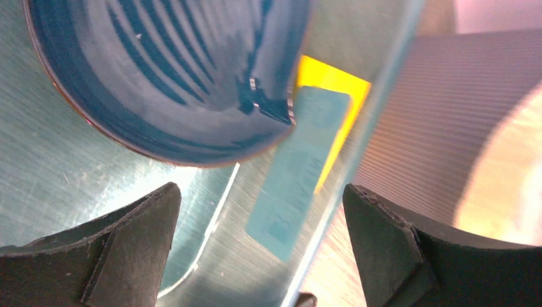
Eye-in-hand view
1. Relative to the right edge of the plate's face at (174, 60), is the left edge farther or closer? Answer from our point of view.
Closer.
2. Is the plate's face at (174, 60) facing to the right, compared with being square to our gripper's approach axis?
Yes.
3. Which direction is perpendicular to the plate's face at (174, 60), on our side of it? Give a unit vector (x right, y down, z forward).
(0.59, 0.28, -0.76)
